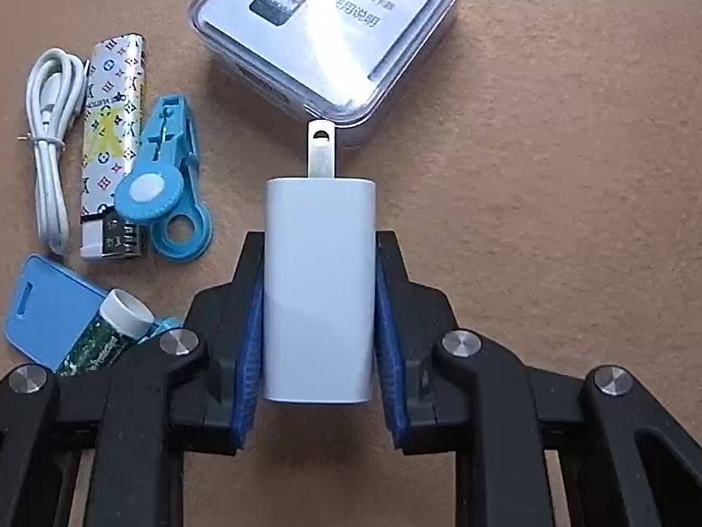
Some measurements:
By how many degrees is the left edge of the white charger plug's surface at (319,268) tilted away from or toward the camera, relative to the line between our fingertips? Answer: 2 deg away.
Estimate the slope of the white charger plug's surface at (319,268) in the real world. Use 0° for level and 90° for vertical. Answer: 6 deg.
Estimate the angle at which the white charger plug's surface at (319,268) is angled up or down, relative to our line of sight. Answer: 4 deg up.
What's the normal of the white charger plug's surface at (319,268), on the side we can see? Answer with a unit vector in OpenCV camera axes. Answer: [0.02, -0.08, -1.00]
